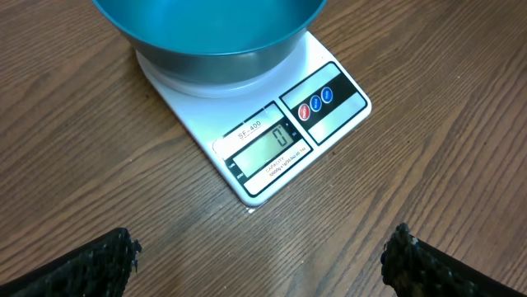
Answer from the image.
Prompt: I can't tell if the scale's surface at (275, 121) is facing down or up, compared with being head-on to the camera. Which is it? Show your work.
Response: Normal (right, down, forward): [0.14, -0.24, -0.96]
Result: Up

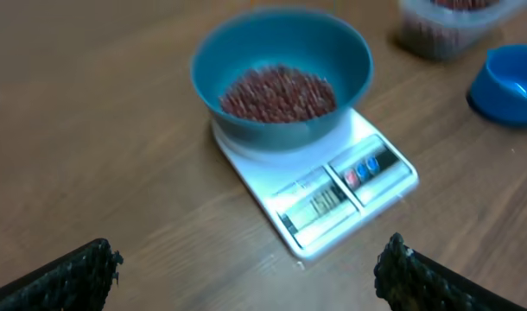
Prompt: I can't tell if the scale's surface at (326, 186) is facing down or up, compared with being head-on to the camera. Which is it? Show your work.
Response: Normal (right, down, forward): [0.01, -0.48, -0.88]
Result: Up

